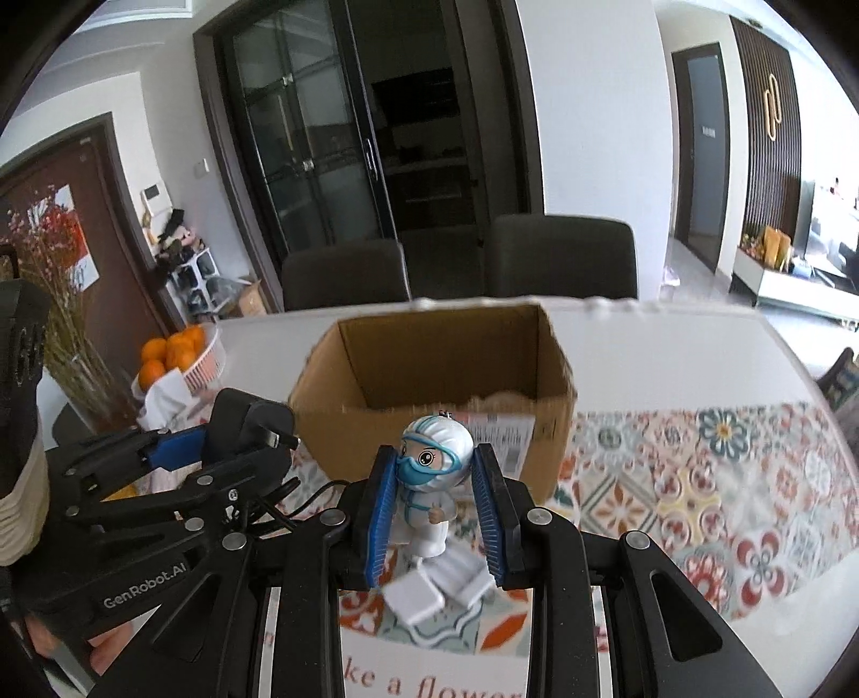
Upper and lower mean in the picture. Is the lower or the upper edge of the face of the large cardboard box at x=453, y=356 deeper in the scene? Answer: the lower edge
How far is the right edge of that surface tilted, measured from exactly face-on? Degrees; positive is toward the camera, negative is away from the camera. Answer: 5
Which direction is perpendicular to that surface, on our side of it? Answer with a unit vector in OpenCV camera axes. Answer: (-0.13, 0.57, -0.81)
